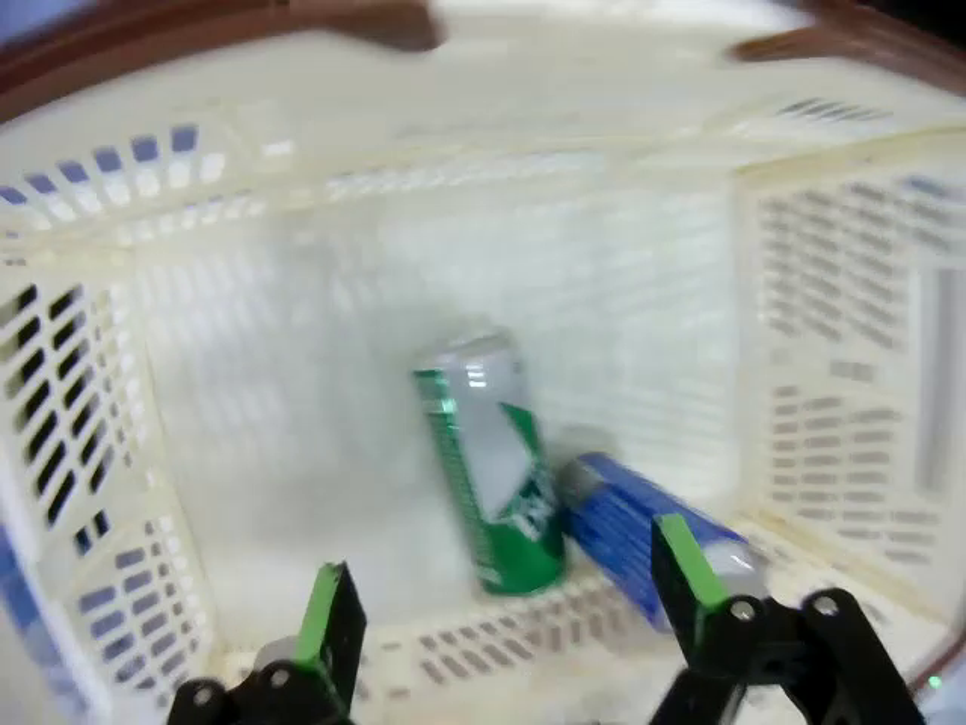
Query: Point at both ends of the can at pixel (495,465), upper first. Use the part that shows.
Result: (465,338) and (526,592)
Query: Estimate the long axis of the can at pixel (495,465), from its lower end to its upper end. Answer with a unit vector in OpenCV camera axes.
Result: x=-0.22, y=-0.96, z=-0.14
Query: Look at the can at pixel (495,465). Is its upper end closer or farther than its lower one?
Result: Closer
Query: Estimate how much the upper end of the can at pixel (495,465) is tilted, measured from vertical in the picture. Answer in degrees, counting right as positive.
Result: -13
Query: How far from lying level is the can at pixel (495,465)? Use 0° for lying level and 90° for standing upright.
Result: 4 degrees
